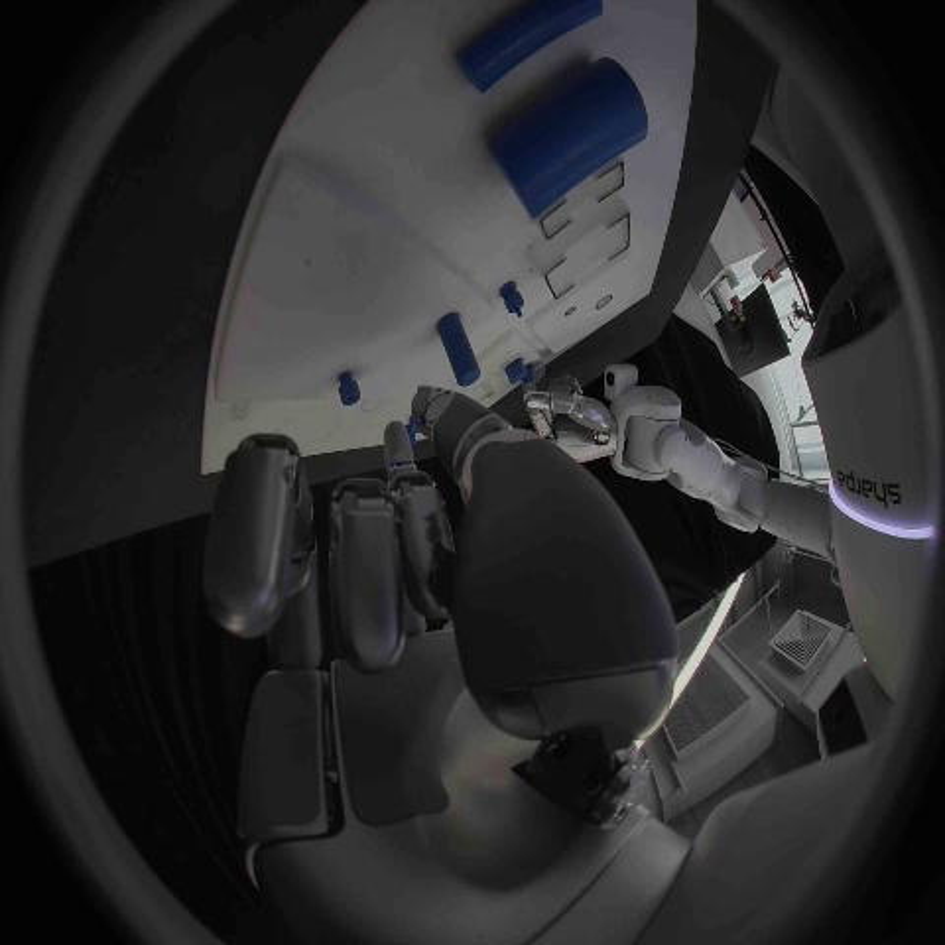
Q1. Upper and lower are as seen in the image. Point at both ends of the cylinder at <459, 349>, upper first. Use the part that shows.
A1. <444, 316> and <473, 382>

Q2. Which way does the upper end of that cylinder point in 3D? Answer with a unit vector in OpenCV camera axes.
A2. (-0.45, -0.89, 0.03)

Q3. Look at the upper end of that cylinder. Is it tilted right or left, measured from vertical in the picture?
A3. left

